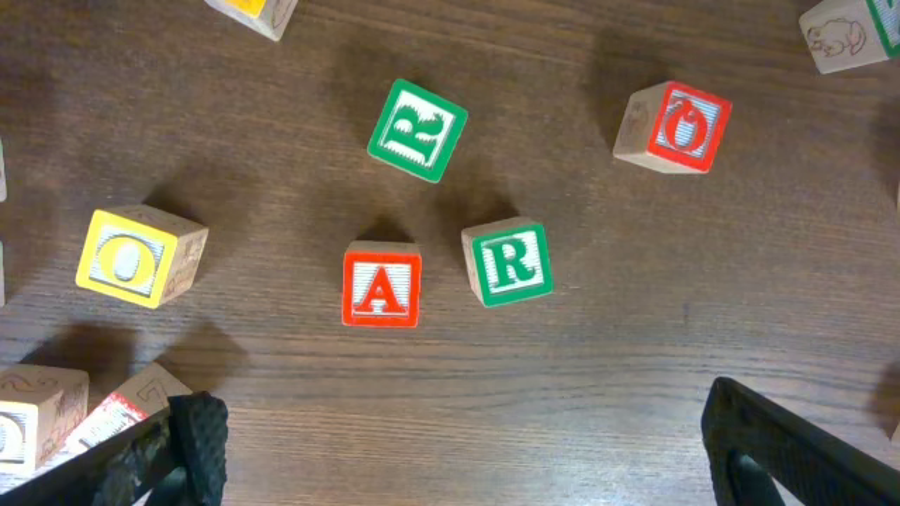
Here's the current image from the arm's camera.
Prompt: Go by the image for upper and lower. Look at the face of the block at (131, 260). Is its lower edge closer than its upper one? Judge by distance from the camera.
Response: no

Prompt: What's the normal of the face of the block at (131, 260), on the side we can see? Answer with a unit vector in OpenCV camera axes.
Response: (0.11, 0.18, -0.98)

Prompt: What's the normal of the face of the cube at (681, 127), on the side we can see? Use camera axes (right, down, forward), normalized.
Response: (0.11, 0.17, -0.98)

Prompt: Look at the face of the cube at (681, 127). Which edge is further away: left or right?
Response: the right edge

